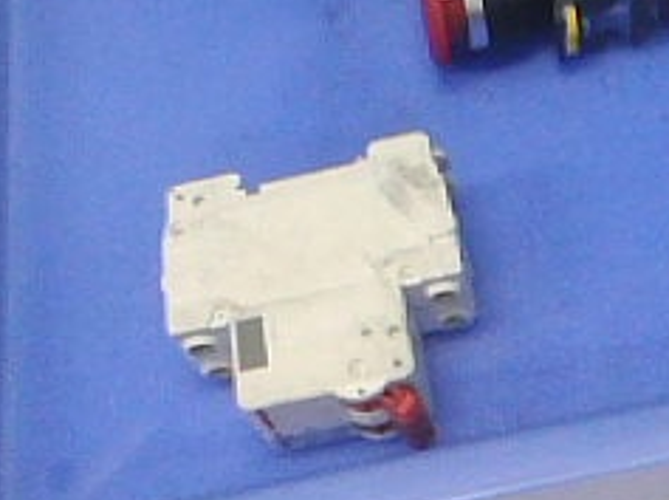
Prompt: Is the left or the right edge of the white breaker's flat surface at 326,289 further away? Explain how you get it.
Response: Normal (right, down, forward): (-0.20, -0.42, -0.89)
Result: Left

